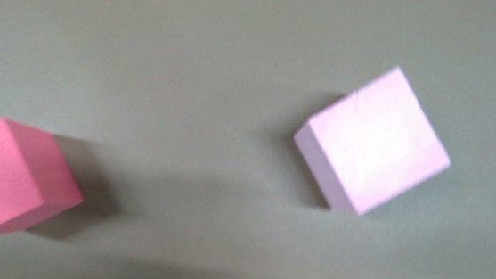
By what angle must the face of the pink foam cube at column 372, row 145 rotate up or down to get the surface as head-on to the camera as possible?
turn it 7° down
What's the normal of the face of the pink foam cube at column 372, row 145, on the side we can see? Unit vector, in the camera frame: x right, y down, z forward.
[0.03, -0.14, -0.99]
